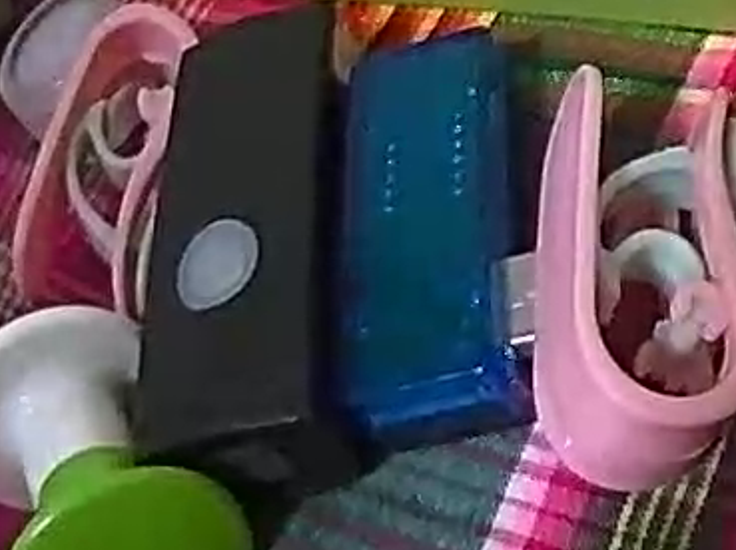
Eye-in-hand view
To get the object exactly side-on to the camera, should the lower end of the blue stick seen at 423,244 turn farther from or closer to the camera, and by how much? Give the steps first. Ends: lower 419,463; upper 440,25
Axis, upper to lower (right, down, forward): (-0.08, 0.87, -0.49)
Result: turn it 32 degrees farther from the camera
